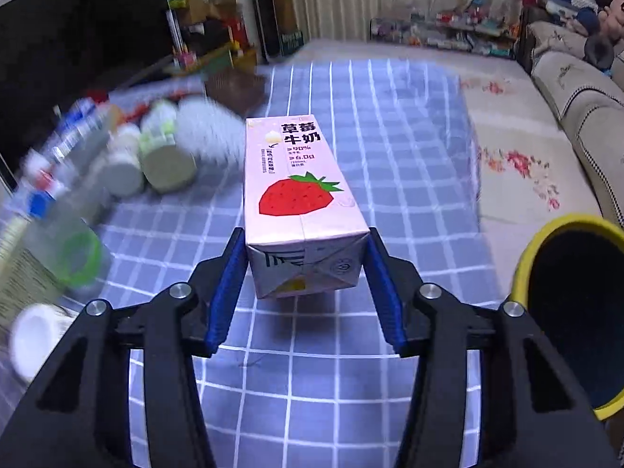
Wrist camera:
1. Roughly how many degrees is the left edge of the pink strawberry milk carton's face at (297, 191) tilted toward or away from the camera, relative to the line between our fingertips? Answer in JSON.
{"direction": "none", "degrees": 0}
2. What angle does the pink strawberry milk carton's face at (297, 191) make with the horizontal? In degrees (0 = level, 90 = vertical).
8°
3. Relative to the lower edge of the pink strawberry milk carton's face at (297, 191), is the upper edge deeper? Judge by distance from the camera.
Yes
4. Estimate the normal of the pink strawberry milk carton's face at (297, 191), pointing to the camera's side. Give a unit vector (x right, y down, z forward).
x=0.02, y=-0.64, z=-0.77
